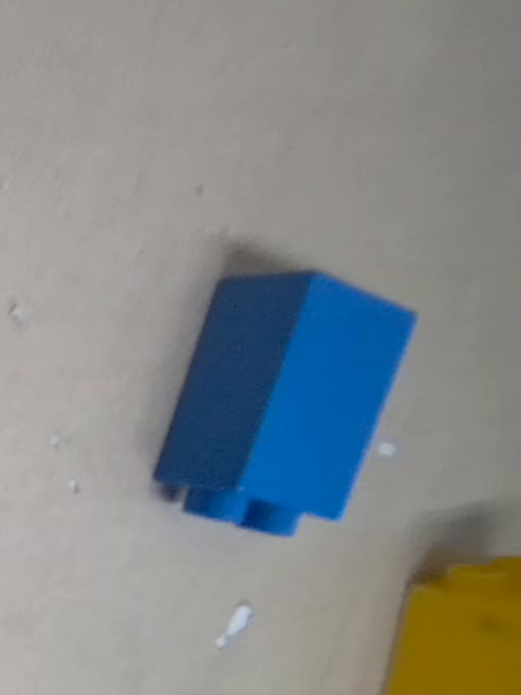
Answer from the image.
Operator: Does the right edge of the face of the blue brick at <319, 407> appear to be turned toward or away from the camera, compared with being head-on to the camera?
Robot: away from the camera
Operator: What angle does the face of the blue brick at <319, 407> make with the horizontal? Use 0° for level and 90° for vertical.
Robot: 2 degrees
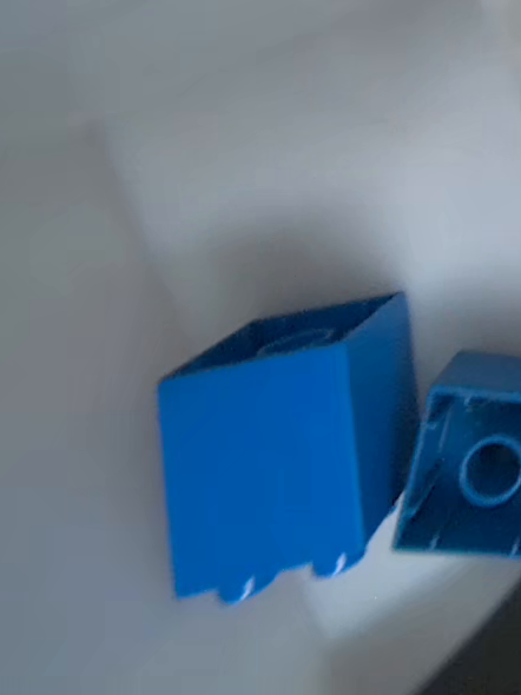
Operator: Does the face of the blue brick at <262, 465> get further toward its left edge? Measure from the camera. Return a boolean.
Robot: true
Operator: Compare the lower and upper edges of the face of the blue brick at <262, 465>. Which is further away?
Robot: the lower edge
